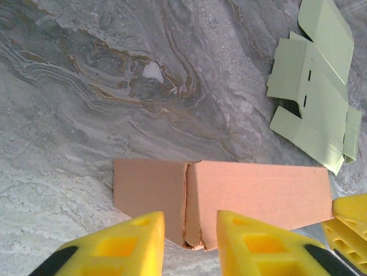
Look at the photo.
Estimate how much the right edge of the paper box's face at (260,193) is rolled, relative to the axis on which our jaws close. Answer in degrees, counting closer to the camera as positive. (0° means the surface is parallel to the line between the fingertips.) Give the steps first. Normal (right, down, forward): (0.55, -0.21, -0.81)
Line between the fingertips: (1.00, 0.00, -0.03)
Result: -35
